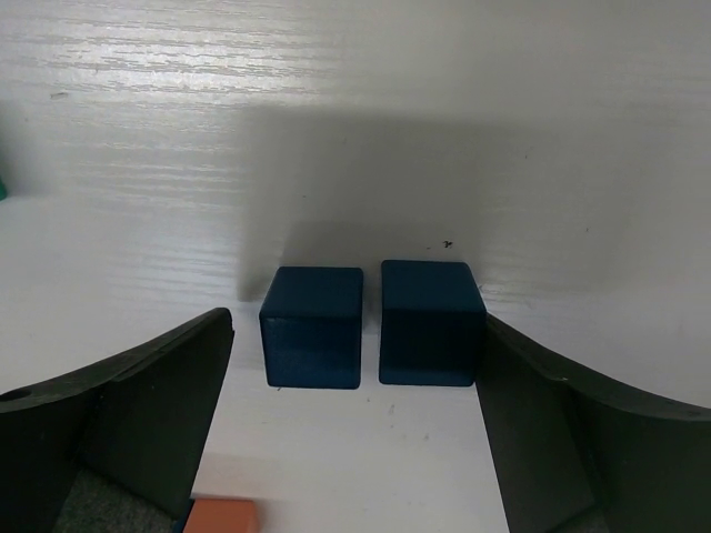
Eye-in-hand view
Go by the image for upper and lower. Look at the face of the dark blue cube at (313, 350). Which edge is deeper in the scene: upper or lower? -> The lower edge.
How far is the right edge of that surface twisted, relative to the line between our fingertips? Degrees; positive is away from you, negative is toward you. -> 1
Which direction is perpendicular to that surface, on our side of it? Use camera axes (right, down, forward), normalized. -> [-0.02, 0.44, -0.90]
